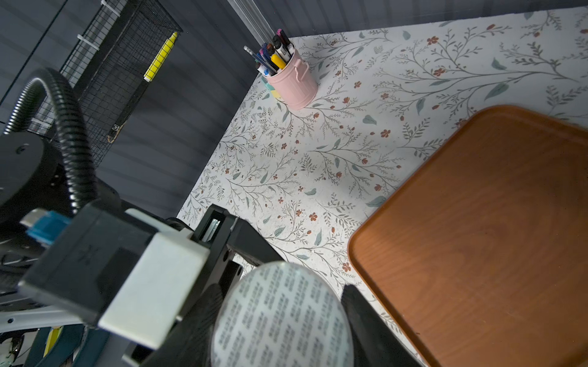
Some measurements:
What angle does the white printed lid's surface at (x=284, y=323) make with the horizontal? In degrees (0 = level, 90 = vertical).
38°

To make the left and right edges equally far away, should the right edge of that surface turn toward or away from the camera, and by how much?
turn it 3° toward the camera

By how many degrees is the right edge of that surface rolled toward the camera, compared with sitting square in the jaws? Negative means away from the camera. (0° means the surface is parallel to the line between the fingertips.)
-3

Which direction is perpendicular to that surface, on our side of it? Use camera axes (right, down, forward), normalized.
x=0.08, y=-0.56, z=-0.82

